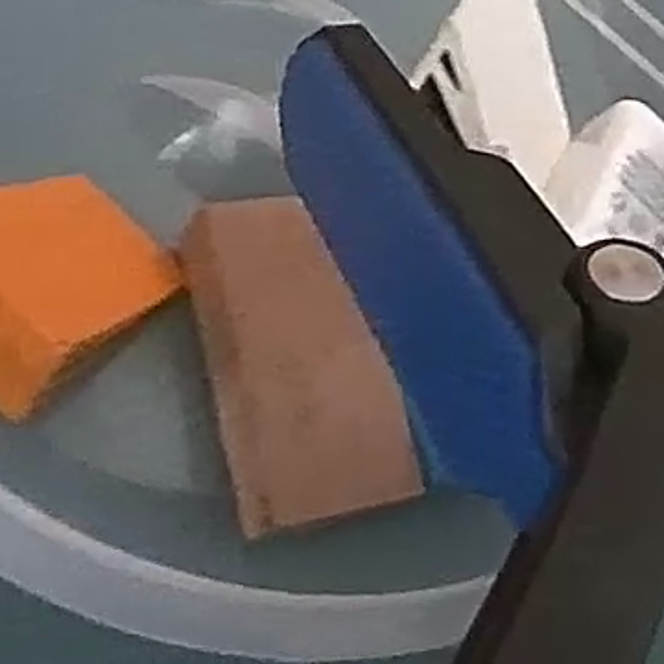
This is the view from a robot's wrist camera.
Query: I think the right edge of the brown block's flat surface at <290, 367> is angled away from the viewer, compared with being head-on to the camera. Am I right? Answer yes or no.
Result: yes
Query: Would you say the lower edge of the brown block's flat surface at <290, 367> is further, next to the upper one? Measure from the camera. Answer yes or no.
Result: no
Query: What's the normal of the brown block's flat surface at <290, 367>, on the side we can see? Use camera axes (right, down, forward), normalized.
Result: x=0.40, y=-0.38, z=-0.83
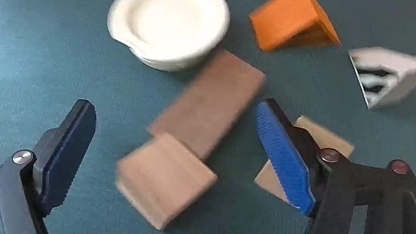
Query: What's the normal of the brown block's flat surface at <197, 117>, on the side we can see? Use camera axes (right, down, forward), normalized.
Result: x=-0.11, y=-0.39, z=-0.91
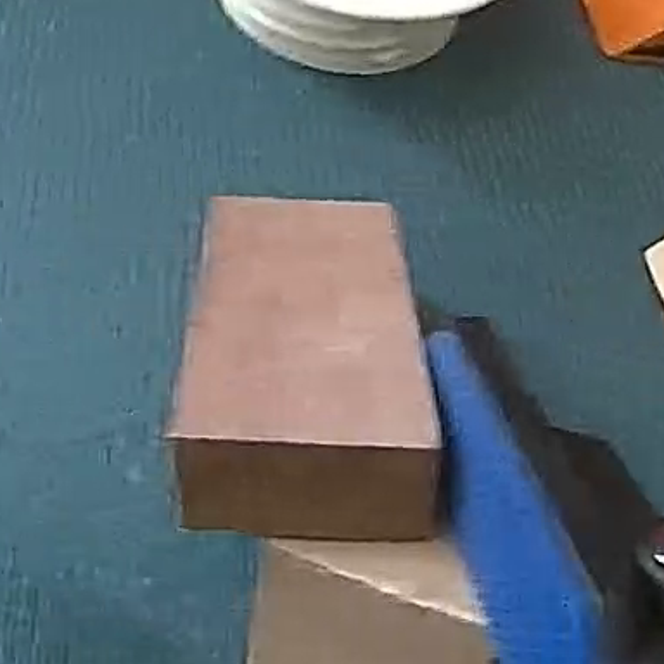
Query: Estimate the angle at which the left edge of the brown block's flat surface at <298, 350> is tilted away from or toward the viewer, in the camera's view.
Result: toward the viewer by 1 degree
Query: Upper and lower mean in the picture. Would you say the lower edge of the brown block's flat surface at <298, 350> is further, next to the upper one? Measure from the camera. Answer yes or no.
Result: no
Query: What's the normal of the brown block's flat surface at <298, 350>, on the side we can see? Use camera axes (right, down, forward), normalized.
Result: x=0.02, y=-0.83, z=-0.56
